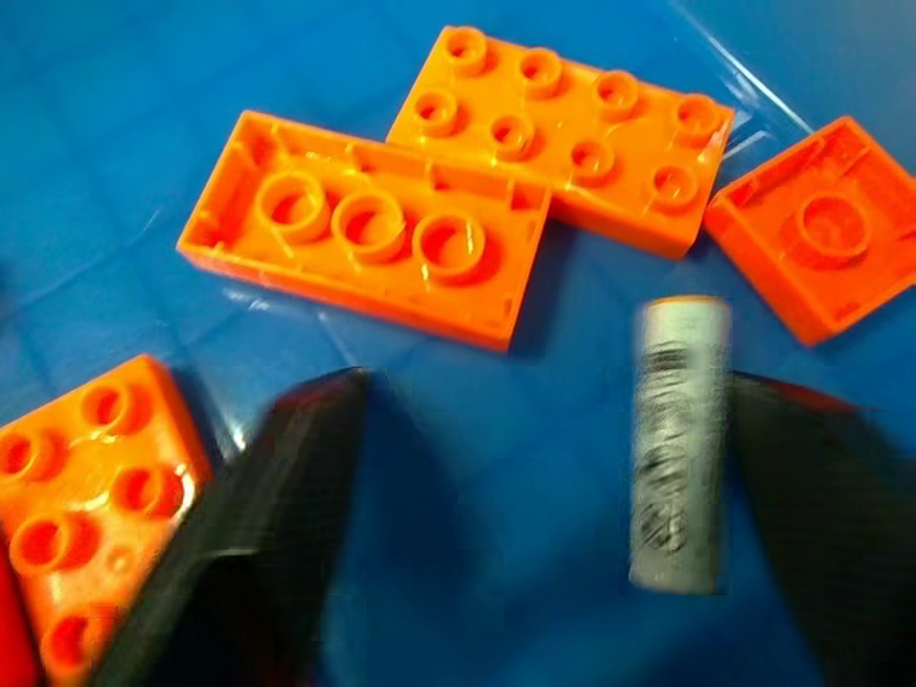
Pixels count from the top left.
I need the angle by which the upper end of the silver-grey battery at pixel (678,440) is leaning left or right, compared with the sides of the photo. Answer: Right by 2 degrees.
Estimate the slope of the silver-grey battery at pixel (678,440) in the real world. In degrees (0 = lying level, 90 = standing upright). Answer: 5 degrees.
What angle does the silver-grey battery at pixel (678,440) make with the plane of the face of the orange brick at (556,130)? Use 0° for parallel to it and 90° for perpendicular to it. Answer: 4 degrees.
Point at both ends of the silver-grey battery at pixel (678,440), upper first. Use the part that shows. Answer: (683,296) and (671,593)
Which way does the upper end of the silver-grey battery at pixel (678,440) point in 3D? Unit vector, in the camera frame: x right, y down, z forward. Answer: (0.12, -0.97, 0.23)
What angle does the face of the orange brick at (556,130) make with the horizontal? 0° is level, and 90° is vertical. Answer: 2 degrees.
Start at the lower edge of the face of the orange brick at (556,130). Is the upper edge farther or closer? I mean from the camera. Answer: Farther.
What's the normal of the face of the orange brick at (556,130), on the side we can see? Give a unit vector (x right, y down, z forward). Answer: (0.01, -0.30, -0.95)
